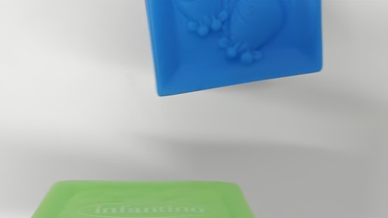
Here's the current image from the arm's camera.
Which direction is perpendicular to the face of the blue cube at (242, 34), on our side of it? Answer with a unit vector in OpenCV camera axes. [0.07, 0.05, -1.00]
